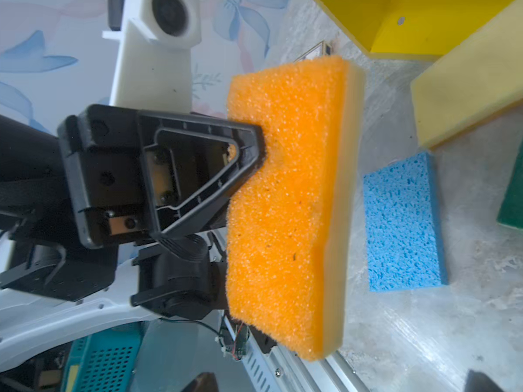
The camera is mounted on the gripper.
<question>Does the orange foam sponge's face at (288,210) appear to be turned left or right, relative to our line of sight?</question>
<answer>left</answer>
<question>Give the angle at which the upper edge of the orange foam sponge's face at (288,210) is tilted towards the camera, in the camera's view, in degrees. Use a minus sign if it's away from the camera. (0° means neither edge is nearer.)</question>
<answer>2</answer>
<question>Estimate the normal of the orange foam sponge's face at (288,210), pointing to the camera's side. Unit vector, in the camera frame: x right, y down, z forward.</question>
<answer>x=-0.79, y=0.00, z=-0.62</answer>
